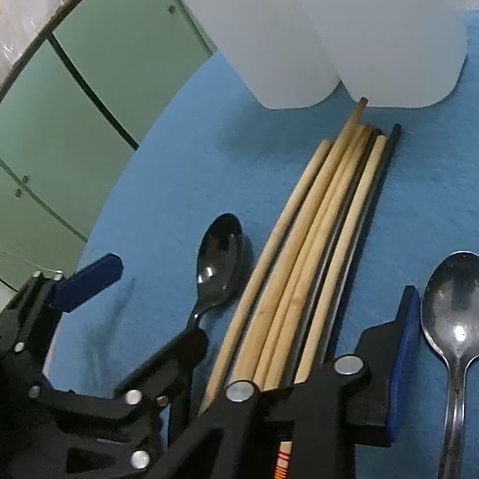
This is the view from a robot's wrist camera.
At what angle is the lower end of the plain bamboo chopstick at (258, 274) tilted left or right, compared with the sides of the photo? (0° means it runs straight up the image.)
24° left
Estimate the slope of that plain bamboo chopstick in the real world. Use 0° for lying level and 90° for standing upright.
1°
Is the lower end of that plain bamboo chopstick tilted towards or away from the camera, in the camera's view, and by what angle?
10° towards
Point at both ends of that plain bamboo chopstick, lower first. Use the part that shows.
(205, 413) and (329, 140)
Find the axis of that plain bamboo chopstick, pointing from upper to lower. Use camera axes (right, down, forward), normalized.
x=-0.48, y=0.85, z=-0.21
